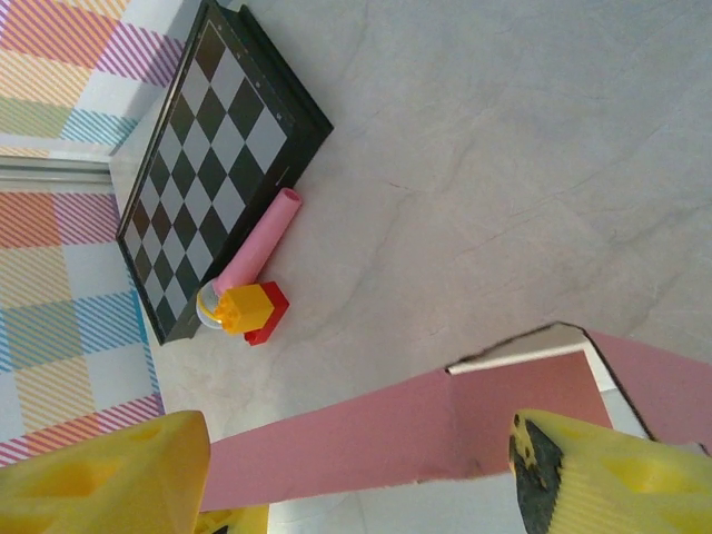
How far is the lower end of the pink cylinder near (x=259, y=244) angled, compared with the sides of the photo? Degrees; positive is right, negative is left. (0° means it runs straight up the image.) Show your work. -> Ends: lower (x=222, y=297); upper (x=295, y=192)
Result: -35
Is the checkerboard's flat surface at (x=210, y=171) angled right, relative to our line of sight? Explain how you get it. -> Normal (right, down, forward): x=-0.65, y=0.11, z=-0.75
Result: no
